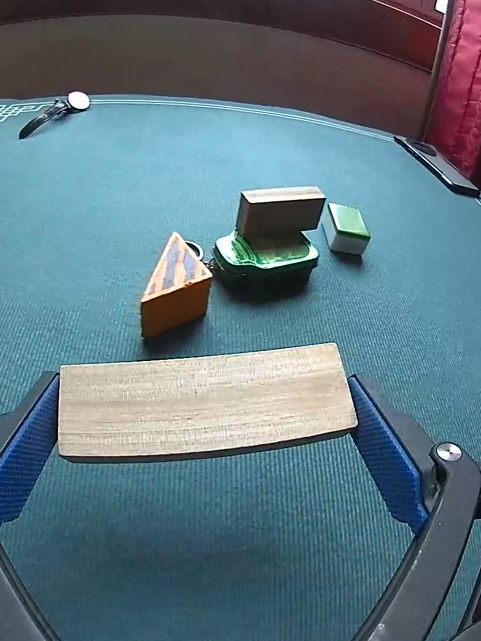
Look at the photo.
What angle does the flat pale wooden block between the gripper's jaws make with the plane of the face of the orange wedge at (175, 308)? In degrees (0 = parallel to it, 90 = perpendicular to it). 24 degrees
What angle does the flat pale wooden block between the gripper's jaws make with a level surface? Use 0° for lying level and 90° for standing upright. 6 degrees
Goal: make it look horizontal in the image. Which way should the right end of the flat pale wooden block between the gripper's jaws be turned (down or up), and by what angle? turn it down by 7 degrees
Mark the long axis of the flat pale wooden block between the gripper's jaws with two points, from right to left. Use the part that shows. (352, 381) and (55, 416)
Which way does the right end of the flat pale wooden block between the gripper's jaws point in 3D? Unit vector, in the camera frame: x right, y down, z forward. (0.97, -0.11, 0.20)
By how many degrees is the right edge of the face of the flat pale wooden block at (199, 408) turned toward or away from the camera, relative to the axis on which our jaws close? away from the camera by 1 degree
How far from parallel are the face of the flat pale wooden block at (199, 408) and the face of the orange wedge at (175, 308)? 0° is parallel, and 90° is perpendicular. 84 degrees
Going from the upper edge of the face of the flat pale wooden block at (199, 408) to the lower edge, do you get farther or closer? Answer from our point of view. closer
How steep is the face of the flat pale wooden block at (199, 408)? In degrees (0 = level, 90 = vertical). 10 degrees
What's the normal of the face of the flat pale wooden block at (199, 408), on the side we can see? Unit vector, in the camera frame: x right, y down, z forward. (0.12, -0.51, -0.85)
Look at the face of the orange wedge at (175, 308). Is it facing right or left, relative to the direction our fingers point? right
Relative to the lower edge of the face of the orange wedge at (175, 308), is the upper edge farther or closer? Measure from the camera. closer
